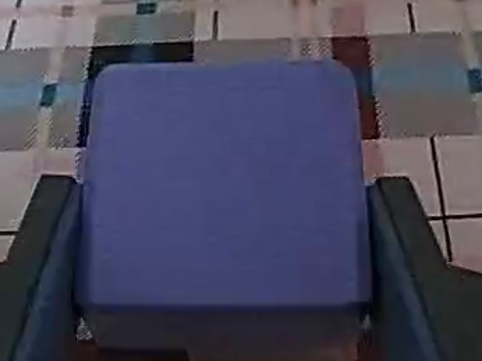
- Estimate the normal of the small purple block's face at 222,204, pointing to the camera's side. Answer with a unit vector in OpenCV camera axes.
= (-0.03, -0.46, -0.89)
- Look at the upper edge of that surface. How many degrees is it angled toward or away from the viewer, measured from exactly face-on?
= 26 degrees away from the viewer
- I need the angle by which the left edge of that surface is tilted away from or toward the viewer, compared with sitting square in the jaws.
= 3 degrees away from the viewer
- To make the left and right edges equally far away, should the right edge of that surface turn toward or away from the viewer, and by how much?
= turn it 3 degrees away from the viewer
